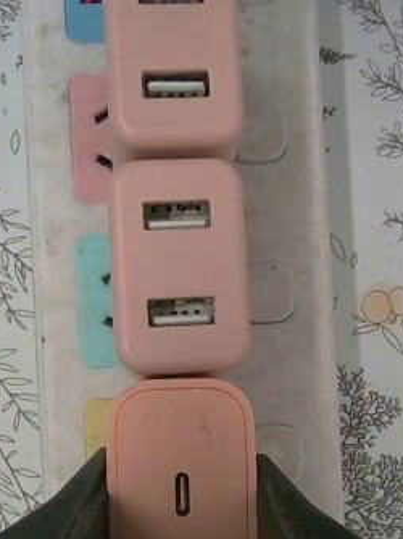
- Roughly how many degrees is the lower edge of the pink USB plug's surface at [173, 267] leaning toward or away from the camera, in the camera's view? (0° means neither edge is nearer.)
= Toward by 11°
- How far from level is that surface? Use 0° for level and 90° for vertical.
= 1°
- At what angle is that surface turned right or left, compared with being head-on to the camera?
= Right by 1°
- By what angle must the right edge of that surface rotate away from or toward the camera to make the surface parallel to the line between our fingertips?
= Turn it toward the camera by 3°
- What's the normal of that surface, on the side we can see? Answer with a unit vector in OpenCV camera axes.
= [0.07, -0.19, -0.98]
